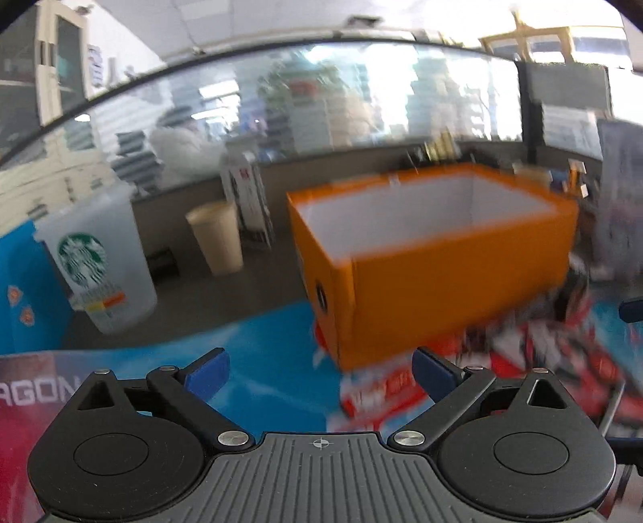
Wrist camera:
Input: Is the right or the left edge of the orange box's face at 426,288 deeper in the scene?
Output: Right
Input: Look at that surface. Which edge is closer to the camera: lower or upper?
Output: Upper
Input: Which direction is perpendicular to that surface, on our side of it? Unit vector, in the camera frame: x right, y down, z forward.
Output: x=0.22, y=0.40, z=-0.89
